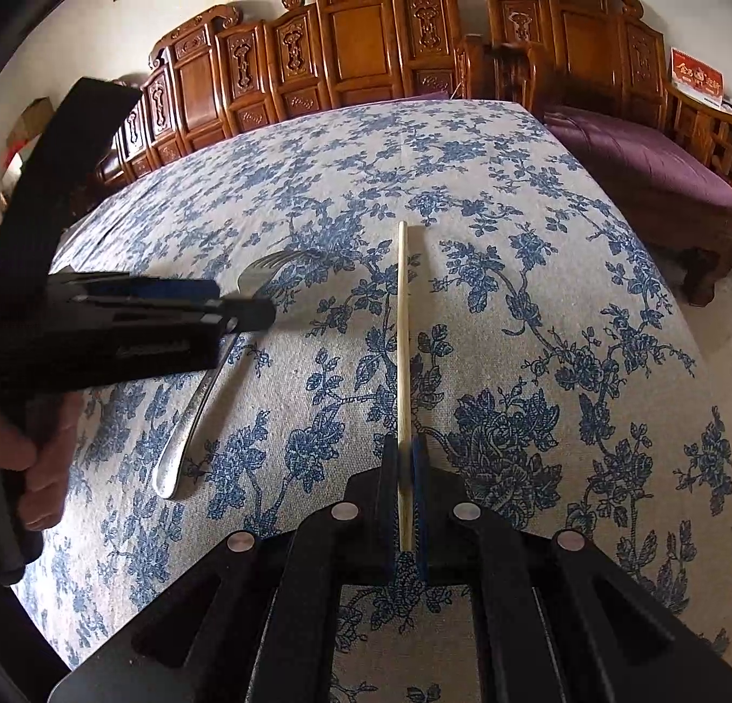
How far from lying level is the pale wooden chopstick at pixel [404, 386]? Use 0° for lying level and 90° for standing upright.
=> 1 deg
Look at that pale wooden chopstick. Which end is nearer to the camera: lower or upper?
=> lower
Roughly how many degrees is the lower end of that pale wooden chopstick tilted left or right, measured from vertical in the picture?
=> 1 deg right
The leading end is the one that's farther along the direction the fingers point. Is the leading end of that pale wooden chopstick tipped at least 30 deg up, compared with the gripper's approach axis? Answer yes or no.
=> yes
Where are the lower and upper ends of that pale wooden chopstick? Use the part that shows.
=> [406, 551] and [401, 221]
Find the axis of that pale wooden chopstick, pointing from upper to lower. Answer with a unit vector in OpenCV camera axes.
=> [-0.05, 0.80, -0.59]
